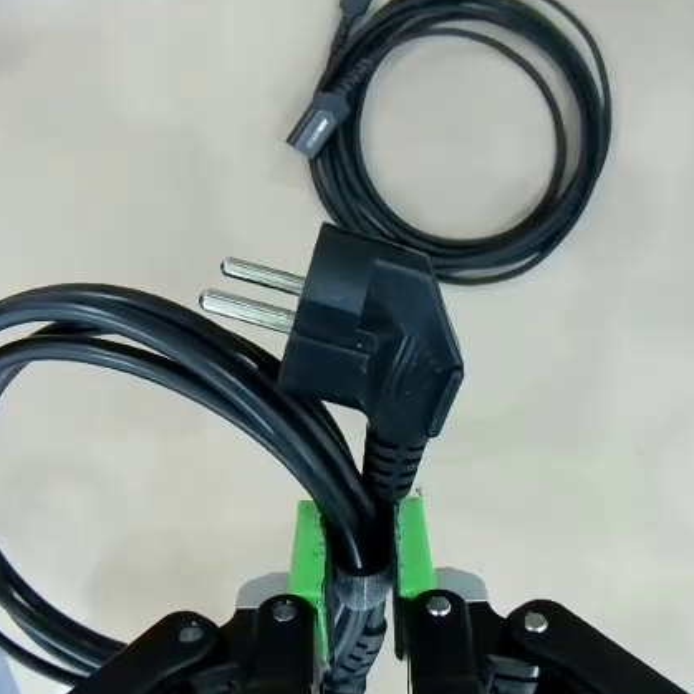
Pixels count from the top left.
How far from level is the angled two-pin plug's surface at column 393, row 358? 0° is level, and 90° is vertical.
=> 7°.
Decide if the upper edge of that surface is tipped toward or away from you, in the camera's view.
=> Toward.
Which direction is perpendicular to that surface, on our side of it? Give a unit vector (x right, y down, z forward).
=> (-0.07, 0.36, -0.93)
